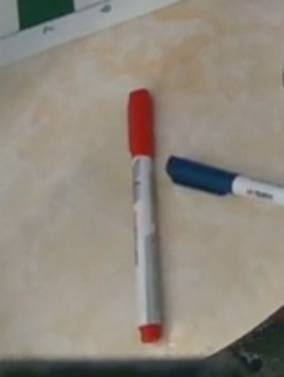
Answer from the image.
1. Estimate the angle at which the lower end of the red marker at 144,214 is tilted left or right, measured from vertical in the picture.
right by 3°
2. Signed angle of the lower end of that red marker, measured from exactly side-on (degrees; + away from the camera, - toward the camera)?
-21
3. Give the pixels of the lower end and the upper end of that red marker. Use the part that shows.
151,342 and 138,90
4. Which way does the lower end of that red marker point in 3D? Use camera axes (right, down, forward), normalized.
x=0.06, y=0.92, z=-0.39
